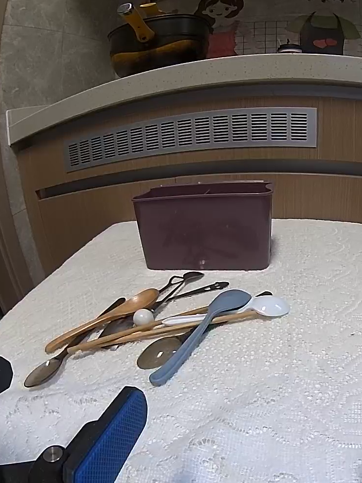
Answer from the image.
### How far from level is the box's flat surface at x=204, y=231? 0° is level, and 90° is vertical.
89 degrees

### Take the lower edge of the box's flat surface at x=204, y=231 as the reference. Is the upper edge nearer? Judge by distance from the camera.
Yep

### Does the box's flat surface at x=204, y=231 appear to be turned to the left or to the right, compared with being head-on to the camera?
Left

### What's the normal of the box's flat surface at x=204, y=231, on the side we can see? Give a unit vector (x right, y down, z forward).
(-0.31, 0.39, -0.87)

